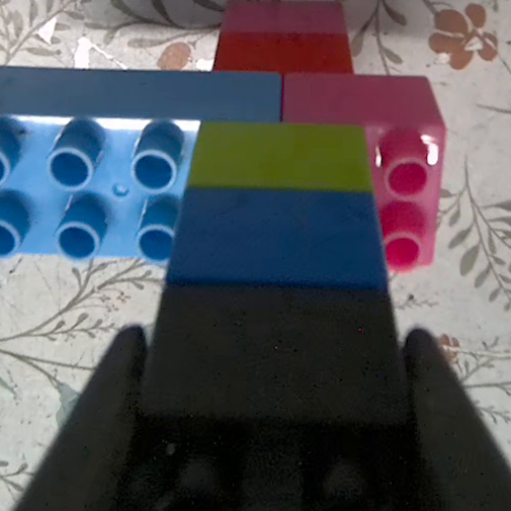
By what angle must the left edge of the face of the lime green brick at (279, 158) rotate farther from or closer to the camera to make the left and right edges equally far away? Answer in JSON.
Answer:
{"turn": "farther", "degrees": 3}
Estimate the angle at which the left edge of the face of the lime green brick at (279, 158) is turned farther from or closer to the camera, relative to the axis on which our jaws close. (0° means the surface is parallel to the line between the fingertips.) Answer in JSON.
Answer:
{"direction": "closer", "degrees": 2}
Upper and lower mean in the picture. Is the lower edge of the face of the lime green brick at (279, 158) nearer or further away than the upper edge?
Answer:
Nearer
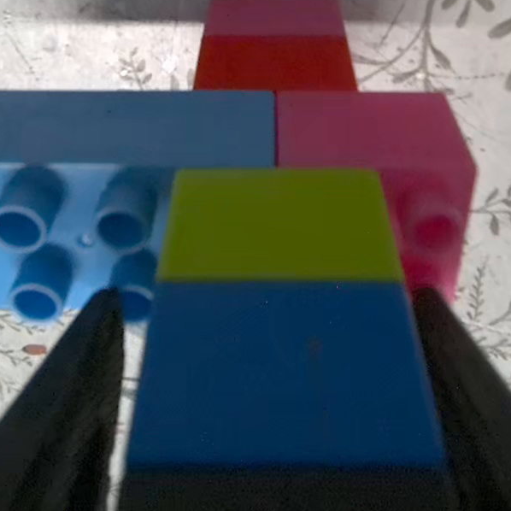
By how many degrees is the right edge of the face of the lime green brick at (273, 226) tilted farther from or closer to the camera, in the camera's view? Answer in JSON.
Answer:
{"direction": "farther", "degrees": 3}
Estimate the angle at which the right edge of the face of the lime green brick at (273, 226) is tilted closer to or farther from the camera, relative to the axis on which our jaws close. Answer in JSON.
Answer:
{"direction": "farther", "degrees": 2}
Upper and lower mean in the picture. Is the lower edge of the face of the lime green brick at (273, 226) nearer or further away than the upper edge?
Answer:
Nearer
